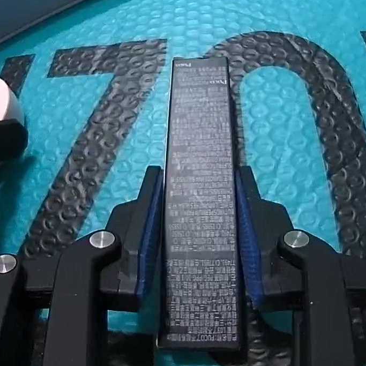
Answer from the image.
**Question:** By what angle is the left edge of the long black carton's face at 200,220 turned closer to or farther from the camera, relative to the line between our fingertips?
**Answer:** Farther from the camera by 4 degrees.

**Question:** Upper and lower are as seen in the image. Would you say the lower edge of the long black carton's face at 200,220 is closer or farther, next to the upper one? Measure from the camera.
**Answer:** Closer.

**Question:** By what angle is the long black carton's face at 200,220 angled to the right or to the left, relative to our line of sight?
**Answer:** To the left by 4 degrees.

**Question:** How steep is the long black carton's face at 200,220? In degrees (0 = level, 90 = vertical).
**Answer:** 2 degrees.

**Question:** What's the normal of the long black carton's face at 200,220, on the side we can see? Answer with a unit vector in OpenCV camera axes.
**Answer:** [-0.11, -0.38, -0.92]

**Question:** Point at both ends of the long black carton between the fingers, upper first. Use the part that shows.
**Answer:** 201,57 and 201,354

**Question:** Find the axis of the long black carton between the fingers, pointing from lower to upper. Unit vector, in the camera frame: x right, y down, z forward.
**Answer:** [0.03, -0.92, 0.38]

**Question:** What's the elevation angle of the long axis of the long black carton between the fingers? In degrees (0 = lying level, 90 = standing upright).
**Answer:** 0 degrees.

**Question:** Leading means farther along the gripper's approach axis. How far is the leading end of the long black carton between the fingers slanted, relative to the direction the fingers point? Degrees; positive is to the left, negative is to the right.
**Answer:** 0

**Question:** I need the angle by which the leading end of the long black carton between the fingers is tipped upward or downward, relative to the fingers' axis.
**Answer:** Upward by 36 degrees.

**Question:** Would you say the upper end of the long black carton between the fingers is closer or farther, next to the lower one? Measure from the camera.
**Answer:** Farther.

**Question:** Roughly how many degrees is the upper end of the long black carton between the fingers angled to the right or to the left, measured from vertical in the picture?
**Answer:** 0 degrees.

